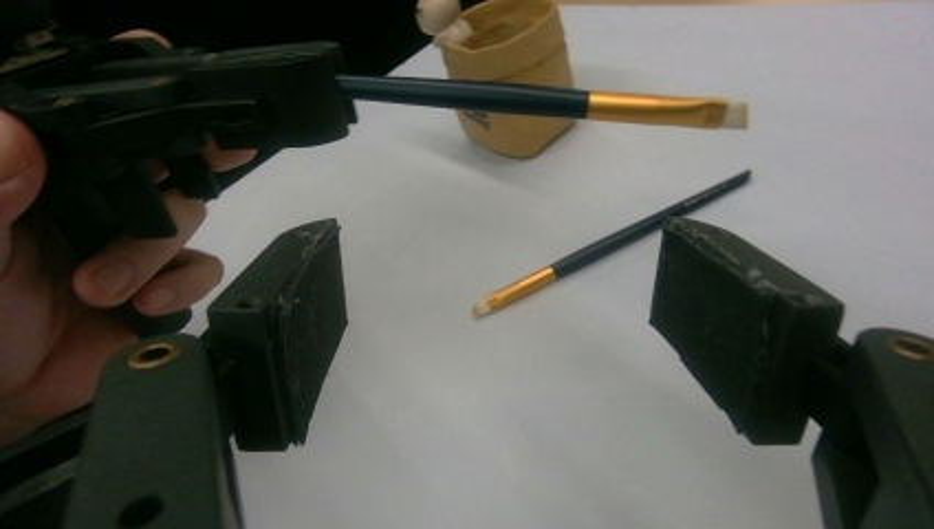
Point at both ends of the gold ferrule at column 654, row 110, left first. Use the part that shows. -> column 588, row 105 and column 725, row 115
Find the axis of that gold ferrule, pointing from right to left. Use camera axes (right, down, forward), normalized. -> [-1.00, -0.07, 0.03]
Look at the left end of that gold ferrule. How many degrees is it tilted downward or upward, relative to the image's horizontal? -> Upward by 4°.
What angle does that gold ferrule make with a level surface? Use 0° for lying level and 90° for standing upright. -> 22°.
